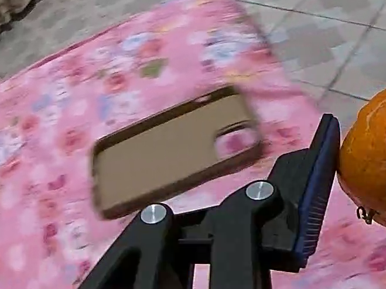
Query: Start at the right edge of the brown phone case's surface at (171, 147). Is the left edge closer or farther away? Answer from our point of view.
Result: Farther away.
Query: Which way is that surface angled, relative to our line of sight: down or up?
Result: Up.
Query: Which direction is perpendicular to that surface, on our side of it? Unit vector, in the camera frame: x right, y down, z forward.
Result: [-0.38, -0.59, -0.72]
